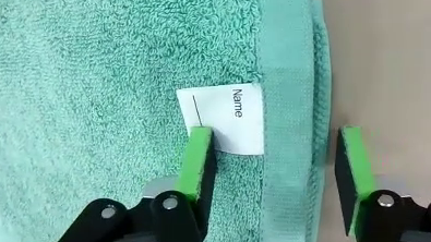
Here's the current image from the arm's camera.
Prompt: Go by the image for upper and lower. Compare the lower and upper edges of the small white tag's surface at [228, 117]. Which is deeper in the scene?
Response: Lower.

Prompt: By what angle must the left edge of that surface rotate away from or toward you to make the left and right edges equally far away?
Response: Turn it 12° toward me.

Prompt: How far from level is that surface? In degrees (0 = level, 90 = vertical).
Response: 2°.

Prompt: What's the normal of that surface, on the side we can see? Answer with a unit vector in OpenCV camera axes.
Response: (-0.21, 0.44, -0.87)

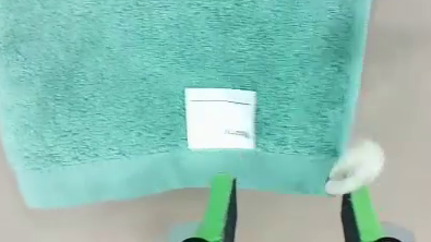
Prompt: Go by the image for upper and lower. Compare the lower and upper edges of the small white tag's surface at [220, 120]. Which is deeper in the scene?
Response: Lower.

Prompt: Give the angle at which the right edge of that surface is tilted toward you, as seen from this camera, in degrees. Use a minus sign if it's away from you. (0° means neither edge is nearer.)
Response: 3

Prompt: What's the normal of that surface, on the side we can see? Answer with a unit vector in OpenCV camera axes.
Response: (-0.06, 0.33, -0.94)

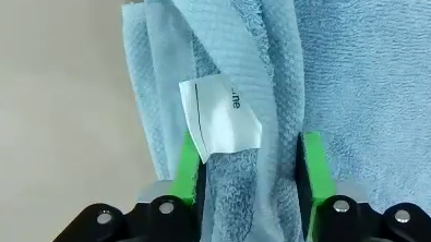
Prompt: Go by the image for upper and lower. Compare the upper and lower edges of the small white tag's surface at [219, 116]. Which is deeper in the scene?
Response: Lower.

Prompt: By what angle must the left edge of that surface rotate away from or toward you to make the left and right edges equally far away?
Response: Turn it 13° toward me.

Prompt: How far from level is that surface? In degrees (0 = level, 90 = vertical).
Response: 16°.

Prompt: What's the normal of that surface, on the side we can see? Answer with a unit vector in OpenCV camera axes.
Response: (-0.23, 0.23, -0.95)

